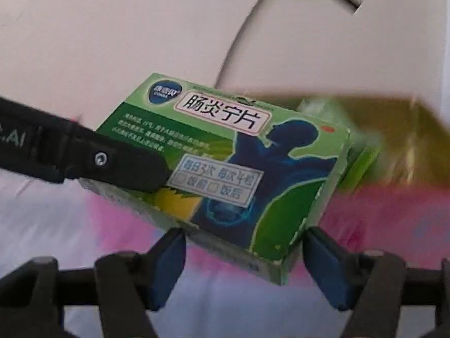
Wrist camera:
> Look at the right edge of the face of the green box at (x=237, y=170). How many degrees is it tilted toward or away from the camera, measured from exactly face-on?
6° toward
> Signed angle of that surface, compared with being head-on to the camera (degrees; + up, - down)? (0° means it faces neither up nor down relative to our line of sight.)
35
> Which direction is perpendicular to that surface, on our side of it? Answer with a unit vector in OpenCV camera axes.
x=-0.11, y=-0.58, z=-0.81
